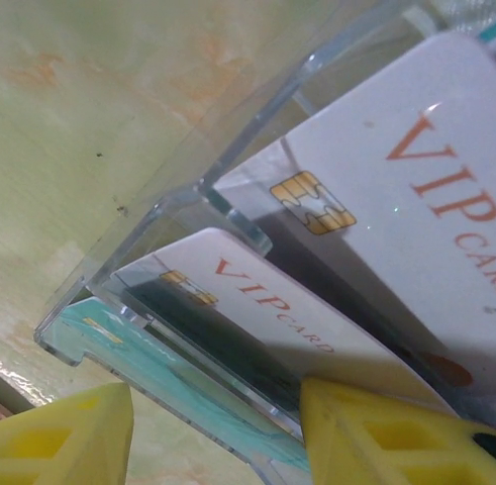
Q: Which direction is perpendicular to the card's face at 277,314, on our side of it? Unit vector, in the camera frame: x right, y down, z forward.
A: (-0.31, 0.75, -0.59)
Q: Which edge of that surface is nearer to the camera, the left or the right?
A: Right.
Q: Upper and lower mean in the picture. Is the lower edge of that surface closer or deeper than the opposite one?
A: Deeper.
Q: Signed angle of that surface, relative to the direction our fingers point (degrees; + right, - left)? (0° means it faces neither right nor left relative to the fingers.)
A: -25
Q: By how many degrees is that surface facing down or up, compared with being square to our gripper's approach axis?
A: 28 degrees down.
